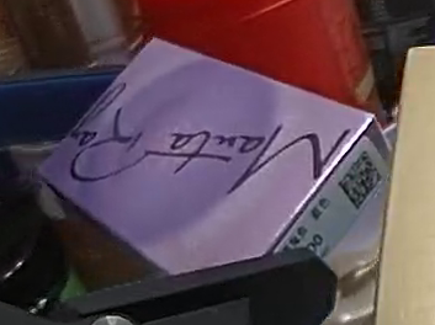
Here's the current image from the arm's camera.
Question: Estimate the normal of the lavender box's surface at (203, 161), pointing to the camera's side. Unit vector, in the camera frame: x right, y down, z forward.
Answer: [-0.51, -0.60, -0.62]

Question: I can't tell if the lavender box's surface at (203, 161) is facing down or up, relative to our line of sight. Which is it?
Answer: up

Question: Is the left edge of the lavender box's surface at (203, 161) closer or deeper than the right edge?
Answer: deeper

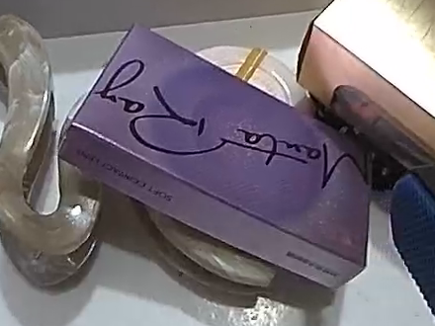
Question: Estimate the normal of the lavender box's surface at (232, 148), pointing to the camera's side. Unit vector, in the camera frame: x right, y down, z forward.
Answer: [0.43, -0.54, -0.72]

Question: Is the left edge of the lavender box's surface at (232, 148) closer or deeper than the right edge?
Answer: closer

